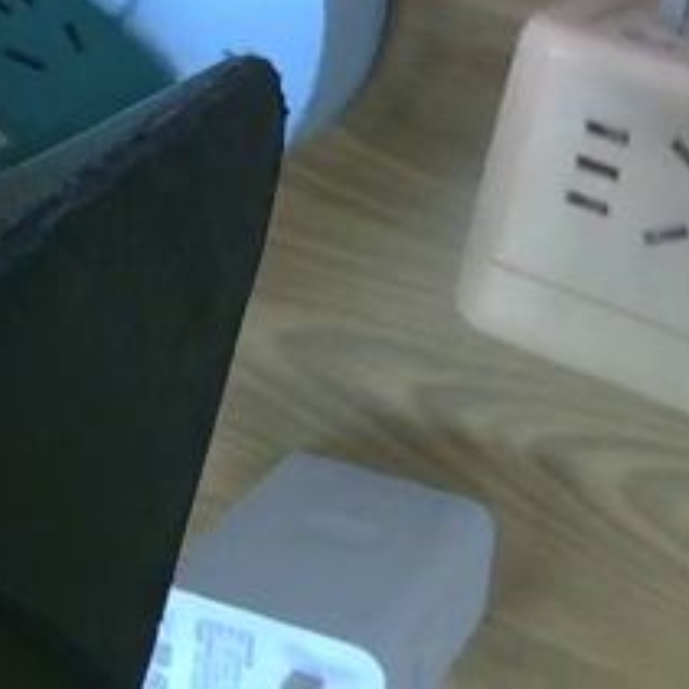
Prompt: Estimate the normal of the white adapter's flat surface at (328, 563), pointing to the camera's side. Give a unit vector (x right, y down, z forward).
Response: [0.09, -0.90, -0.43]

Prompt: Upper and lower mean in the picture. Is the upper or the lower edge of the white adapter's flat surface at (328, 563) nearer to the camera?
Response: The lower edge.

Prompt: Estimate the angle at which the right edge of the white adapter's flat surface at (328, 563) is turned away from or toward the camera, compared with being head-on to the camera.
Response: 7° away from the camera.

